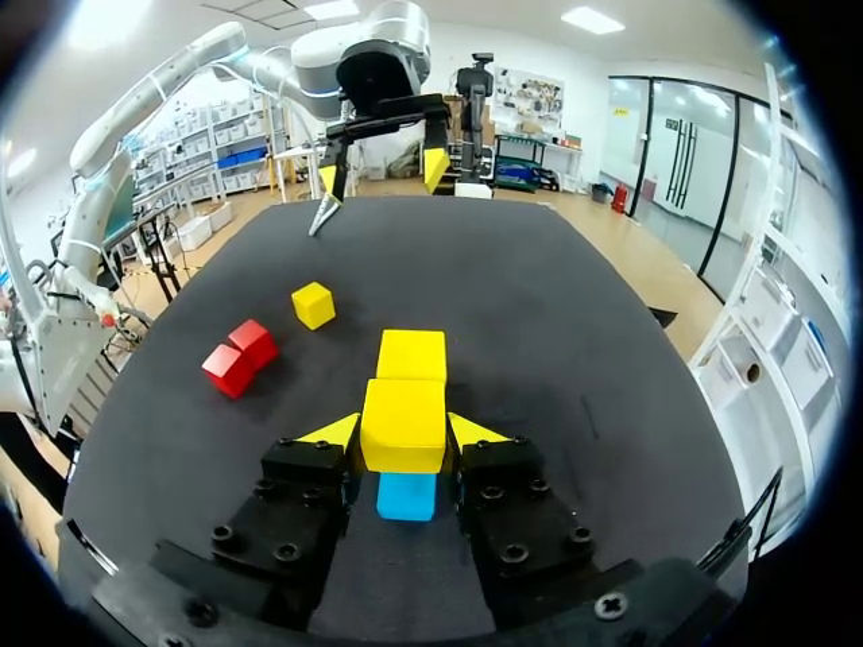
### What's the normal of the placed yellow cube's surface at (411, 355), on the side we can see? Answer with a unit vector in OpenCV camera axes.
(0.05, -0.72, -0.69)

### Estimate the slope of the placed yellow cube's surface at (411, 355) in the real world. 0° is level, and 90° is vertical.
3°.

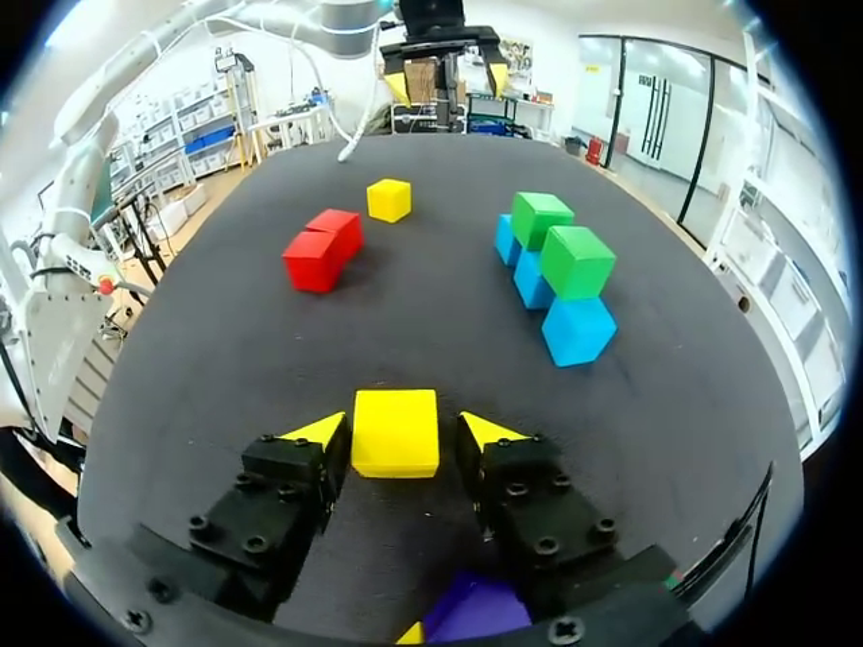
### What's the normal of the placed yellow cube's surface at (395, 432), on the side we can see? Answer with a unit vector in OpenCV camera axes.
(0.03, -0.62, -0.79)

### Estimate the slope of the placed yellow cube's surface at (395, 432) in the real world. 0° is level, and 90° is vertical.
3°.

